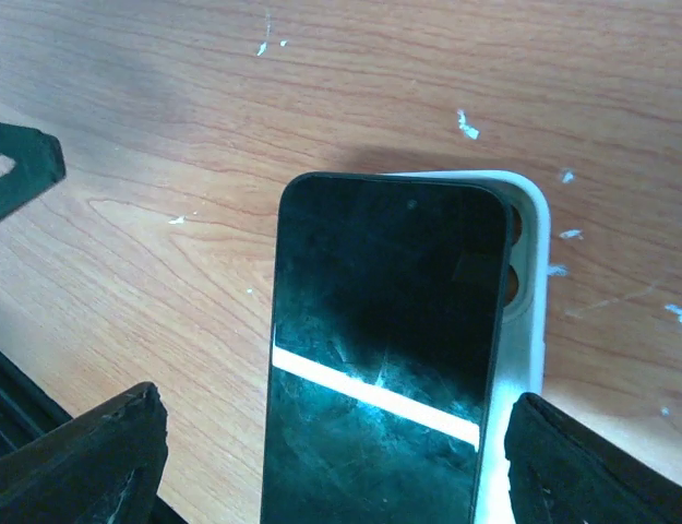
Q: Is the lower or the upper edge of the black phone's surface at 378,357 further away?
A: Lower.
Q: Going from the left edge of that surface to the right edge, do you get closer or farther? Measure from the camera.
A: Closer.
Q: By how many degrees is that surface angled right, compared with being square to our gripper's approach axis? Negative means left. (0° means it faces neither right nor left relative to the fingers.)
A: -25
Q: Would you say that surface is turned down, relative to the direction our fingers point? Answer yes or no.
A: No.
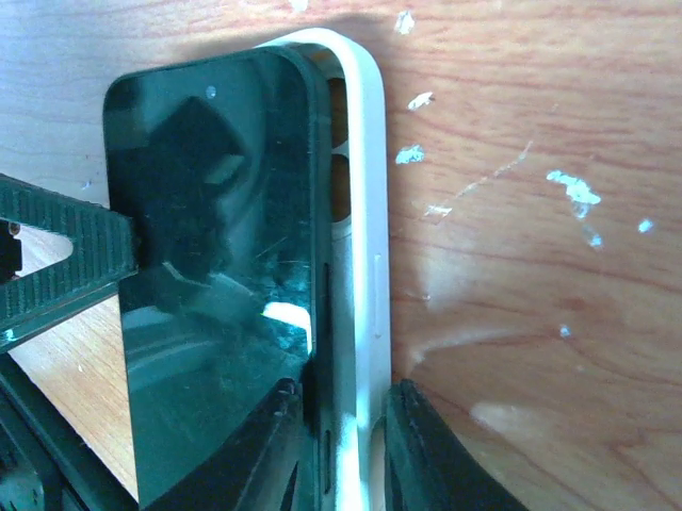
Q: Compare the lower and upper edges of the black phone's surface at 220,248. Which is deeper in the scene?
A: Lower.
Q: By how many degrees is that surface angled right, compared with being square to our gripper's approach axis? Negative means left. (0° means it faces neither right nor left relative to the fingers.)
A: -31
